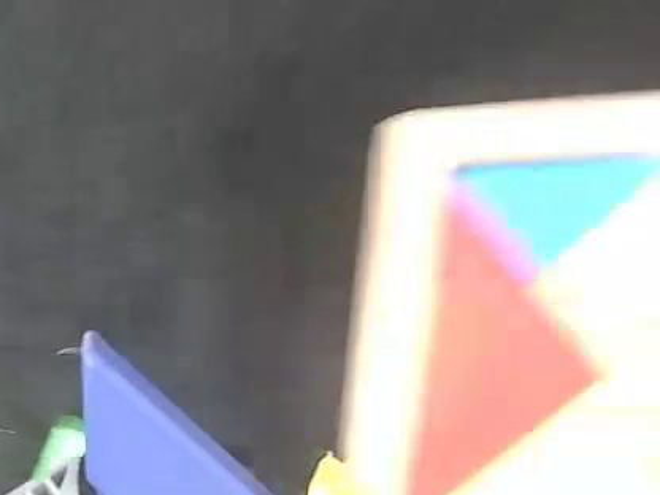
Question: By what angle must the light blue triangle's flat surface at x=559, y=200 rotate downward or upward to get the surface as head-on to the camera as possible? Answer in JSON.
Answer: {"turn": "up", "degrees": 14}

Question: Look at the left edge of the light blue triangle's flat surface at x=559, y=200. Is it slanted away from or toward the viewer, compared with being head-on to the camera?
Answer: Toward

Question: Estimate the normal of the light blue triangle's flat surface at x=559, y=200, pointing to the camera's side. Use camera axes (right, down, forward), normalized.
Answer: [0.24, 0.25, -0.94]

